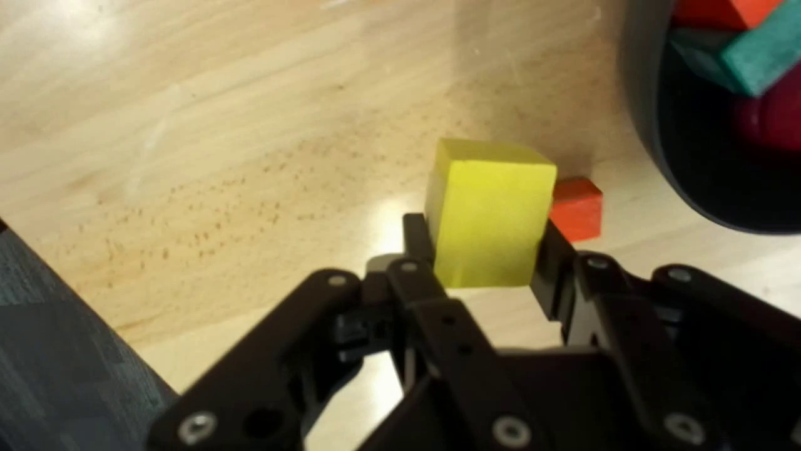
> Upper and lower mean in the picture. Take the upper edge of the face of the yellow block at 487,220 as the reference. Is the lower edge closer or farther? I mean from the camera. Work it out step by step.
Normal (right, down, forward): (0.11, 0.31, -0.94)
Result: Farther.
